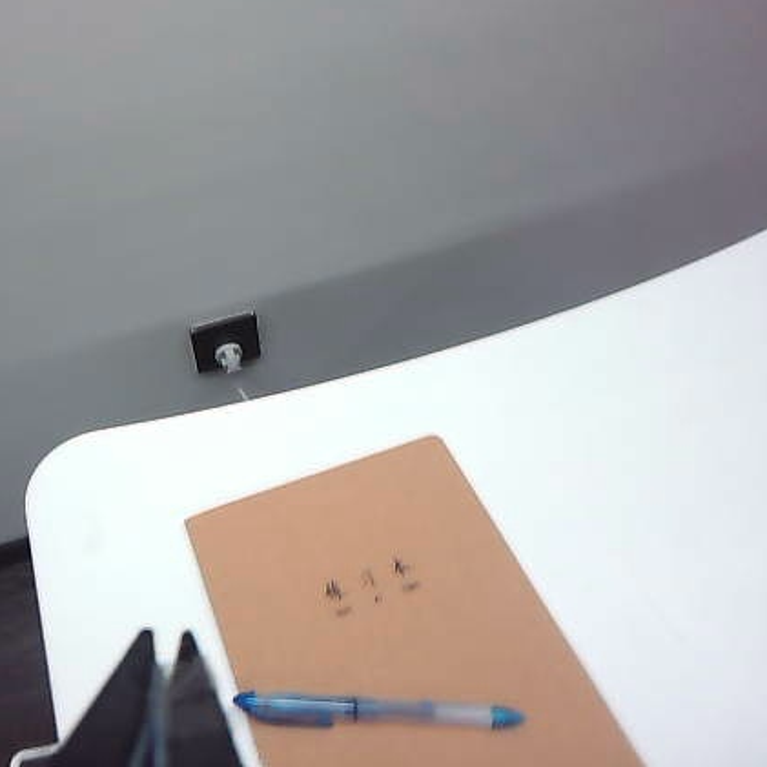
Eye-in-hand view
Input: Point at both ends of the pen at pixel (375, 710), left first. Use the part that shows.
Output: (233, 706) and (523, 715)
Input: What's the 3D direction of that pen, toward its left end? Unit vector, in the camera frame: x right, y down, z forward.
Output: [-1.00, 0.01, -0.09]
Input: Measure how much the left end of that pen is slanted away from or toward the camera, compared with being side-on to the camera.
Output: toward by 4°
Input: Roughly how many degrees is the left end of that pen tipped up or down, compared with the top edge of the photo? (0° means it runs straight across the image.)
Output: up by 2°
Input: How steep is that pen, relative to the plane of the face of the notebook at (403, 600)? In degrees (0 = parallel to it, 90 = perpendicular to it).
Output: 3°
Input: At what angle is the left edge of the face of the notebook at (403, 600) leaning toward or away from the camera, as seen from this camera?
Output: toward by 3°
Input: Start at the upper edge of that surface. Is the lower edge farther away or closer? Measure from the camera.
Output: closer
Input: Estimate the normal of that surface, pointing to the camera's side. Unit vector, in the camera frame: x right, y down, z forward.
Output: [0.02, -0.63, -0.78]
